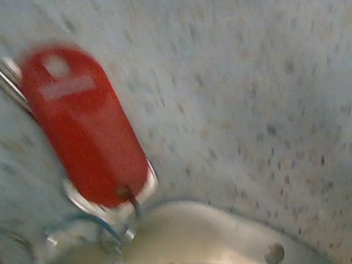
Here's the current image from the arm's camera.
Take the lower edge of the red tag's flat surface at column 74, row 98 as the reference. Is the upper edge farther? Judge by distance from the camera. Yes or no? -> yes
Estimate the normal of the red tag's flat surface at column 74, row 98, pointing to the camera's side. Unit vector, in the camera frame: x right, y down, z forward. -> (0.23, -0.13, -0.96)
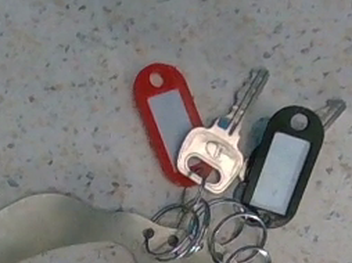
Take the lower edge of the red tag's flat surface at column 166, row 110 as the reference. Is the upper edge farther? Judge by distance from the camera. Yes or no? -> yes
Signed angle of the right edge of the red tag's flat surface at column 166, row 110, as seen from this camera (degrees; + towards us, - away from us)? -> -7
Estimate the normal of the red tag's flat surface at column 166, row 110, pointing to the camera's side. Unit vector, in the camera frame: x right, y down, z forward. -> (0.14, -0.12, -0.98)
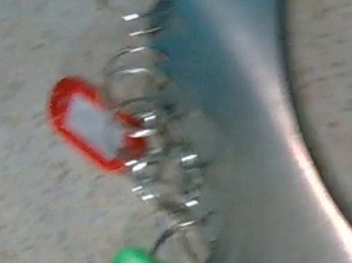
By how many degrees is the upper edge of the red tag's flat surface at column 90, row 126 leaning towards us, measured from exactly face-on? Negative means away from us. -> -5
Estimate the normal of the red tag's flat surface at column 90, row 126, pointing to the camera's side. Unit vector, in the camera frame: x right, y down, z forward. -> (-0.69, -0.05, -0.72)
